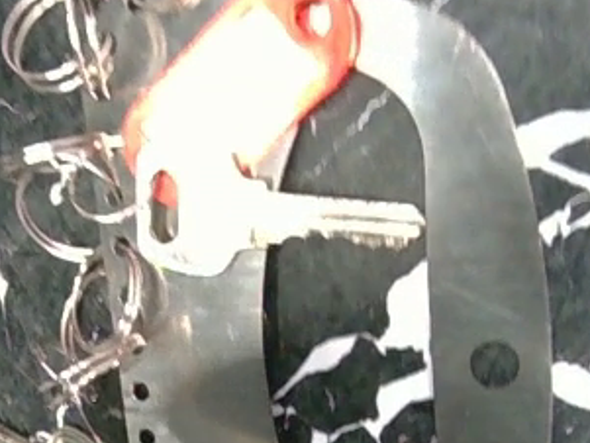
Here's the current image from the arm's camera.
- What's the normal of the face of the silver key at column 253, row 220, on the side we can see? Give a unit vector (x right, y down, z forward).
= (-0.26, 0.20, -0.94)
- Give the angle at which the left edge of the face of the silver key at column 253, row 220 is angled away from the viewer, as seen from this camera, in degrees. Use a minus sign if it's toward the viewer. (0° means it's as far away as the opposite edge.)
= 18
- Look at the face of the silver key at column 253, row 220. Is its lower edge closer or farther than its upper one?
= Farther
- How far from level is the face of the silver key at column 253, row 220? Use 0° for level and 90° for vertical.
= 11°
